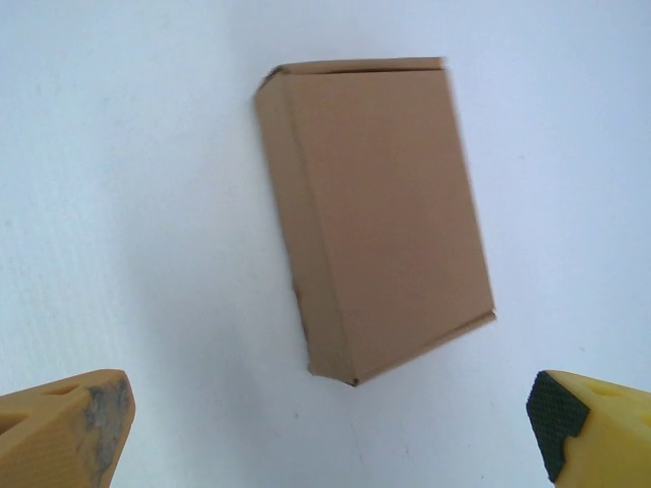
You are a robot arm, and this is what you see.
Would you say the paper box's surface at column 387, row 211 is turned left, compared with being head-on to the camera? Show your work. Normal (right, down, forward): [0.46, -0.04, -0.89]
Result: Nope
